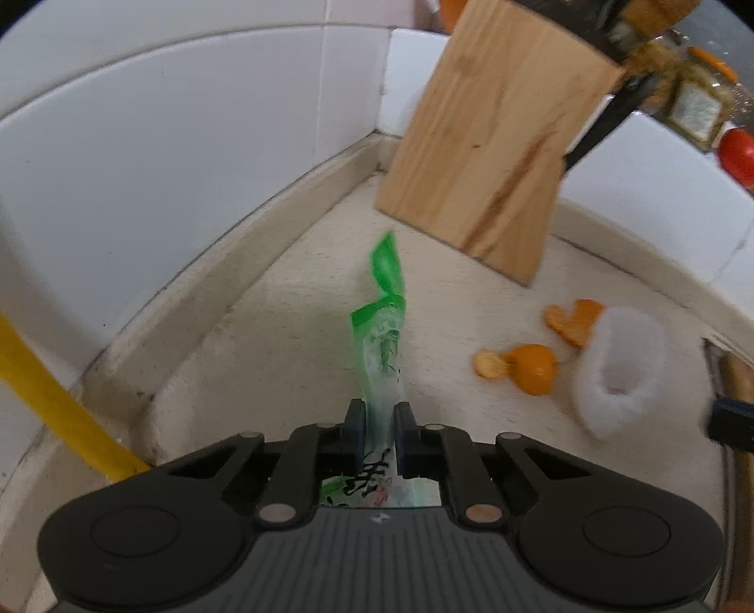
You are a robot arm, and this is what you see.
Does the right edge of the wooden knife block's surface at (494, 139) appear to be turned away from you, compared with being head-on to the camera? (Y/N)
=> N
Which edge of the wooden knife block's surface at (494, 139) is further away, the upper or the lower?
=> the lower edge
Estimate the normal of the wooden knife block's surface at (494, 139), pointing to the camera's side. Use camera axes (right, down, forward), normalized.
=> [-0.55, 0.57, -0.61]
